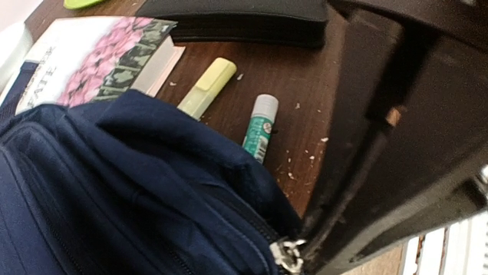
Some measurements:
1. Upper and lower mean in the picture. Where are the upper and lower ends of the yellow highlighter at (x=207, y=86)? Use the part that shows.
(x=230, y=60) and (x=186, y=113)
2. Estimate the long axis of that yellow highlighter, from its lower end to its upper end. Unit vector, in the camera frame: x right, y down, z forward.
x=0.53, y=-0.78, z=0.32
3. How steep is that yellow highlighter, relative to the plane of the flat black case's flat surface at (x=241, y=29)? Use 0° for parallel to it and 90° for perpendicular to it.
61°
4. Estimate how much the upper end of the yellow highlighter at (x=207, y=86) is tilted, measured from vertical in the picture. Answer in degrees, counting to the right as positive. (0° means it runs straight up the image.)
39
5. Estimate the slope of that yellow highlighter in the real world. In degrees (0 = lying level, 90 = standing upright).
2°
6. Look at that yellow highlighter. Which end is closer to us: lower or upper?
lower
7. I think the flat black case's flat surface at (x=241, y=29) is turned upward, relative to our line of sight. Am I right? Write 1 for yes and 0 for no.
0
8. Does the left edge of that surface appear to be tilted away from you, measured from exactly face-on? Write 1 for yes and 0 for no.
1
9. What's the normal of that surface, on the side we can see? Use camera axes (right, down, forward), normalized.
x=-0.12, y=0.79, z=-0.60
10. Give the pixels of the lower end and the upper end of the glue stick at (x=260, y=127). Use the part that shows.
(x=250, y=161) and (x=269, y=94)
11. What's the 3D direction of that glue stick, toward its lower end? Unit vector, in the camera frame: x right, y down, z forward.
x=-0.26, y=0.85, z=-0.45
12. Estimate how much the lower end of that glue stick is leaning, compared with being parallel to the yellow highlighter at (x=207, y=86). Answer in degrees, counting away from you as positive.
-8
